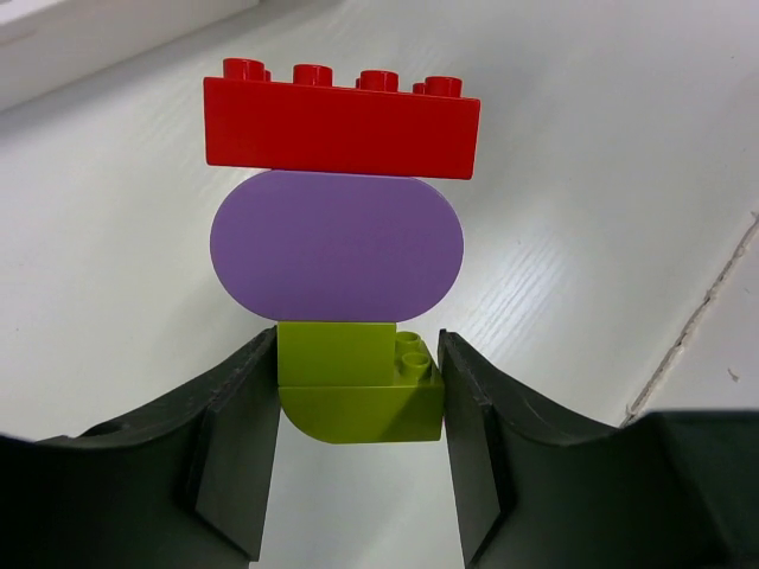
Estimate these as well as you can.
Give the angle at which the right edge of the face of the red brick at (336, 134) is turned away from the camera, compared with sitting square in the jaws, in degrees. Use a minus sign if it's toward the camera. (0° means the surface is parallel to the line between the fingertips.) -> 7
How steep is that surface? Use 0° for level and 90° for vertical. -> 21 degrees
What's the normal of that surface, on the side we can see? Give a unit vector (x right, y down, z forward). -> [0.12, 0.32, -0.94]
